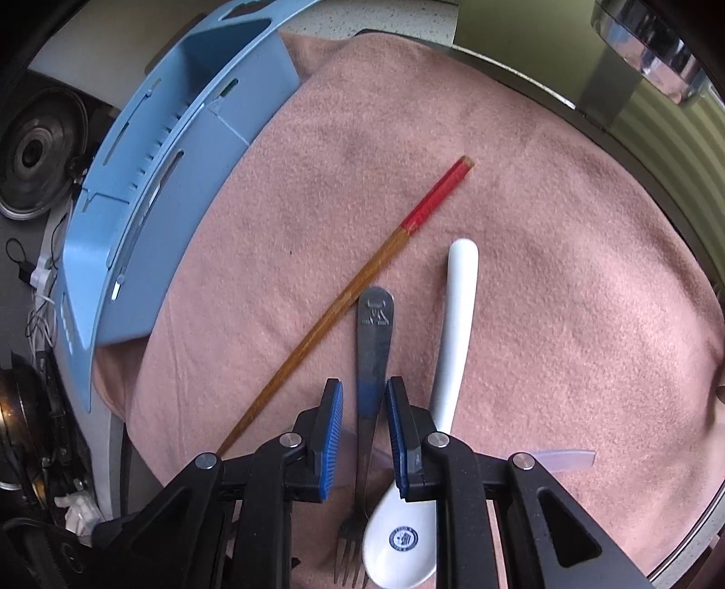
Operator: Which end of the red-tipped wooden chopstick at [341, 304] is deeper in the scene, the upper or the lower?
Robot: The lower end
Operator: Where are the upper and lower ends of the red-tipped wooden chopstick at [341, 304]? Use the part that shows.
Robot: [470, 158] and [218, 455]
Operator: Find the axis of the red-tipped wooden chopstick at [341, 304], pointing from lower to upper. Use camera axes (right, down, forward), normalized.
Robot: x=0.65, y=-0.75, z=-0.13
